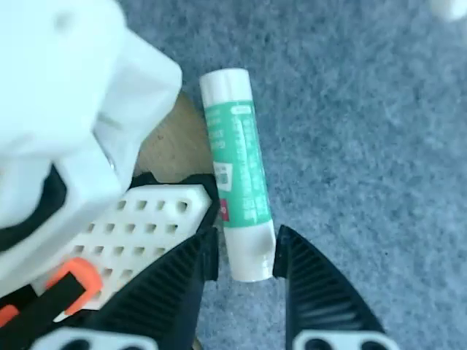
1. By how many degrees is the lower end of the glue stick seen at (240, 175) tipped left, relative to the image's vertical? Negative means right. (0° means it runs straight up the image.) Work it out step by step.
Ends: lower (258, 280); upper (221, 69)
Result: -10
